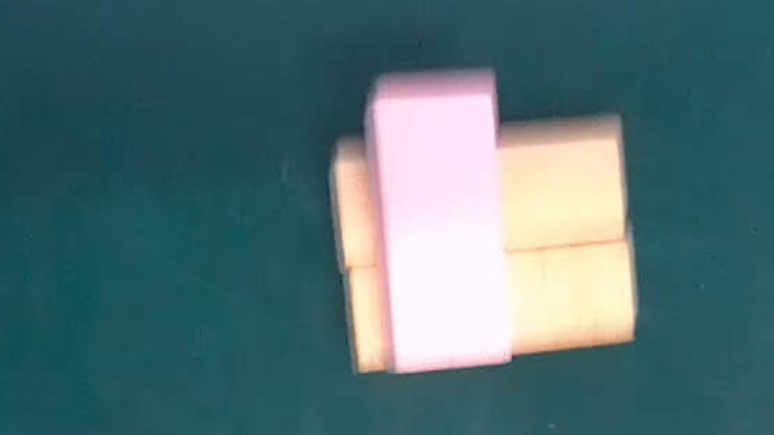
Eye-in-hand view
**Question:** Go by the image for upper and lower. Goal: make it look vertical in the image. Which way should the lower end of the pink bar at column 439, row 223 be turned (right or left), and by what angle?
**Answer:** turn it left by 5°

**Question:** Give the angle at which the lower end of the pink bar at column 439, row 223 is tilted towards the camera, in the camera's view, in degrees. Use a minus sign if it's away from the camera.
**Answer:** 5

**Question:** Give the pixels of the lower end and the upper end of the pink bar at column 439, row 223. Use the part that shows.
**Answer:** column 451, row 368 and column 427, row 70

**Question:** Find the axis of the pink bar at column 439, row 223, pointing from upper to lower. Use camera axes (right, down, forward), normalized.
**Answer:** x=0.09, y=0.99, z=-0.10

